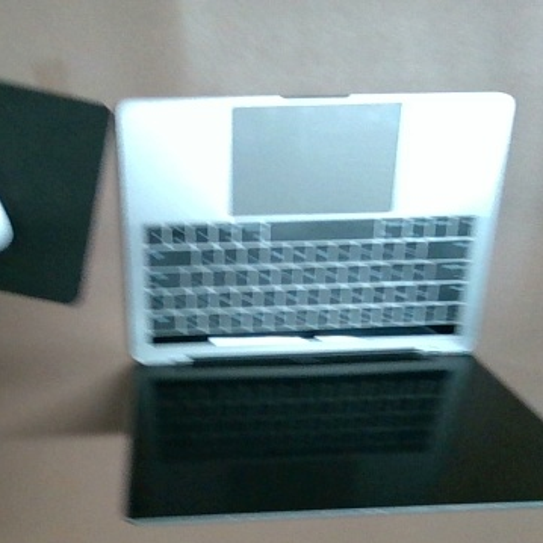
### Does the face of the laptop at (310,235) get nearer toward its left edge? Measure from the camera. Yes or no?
yes

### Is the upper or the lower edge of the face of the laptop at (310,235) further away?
the lower edge

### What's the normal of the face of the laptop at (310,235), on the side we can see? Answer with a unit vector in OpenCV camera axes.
x=0.19, y=0.21, z=-0.96

